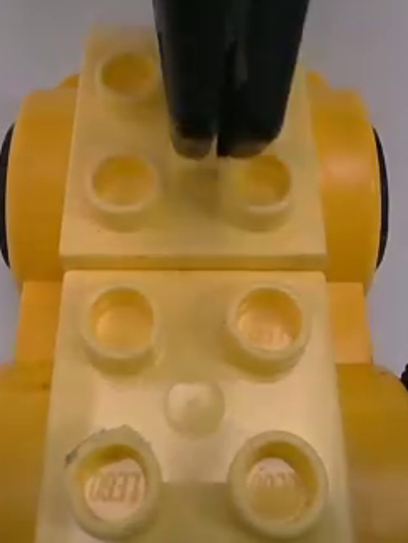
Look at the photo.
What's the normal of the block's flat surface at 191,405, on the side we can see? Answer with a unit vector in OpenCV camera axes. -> x=0.03, y=-0.41, z=-0.91
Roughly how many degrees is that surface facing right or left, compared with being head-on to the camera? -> 1° right.
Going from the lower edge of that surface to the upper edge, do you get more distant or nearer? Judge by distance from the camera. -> More distant.
